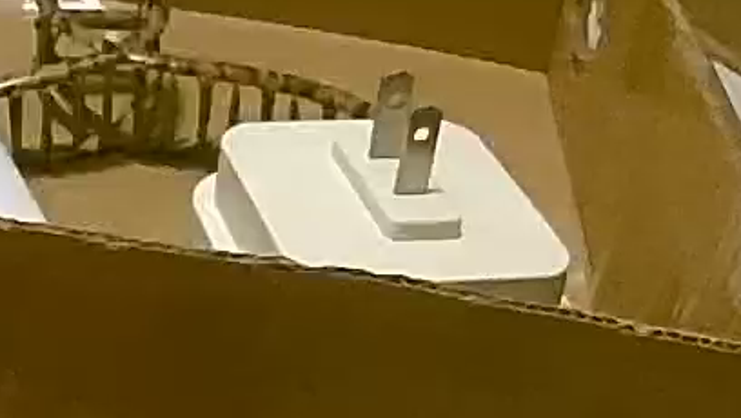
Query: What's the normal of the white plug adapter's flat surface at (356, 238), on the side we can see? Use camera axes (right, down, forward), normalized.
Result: x=0.15, y=-0.83, z=-0.53
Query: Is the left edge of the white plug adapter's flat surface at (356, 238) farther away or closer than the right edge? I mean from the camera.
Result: closer
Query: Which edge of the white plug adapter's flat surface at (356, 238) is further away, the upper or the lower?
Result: upper
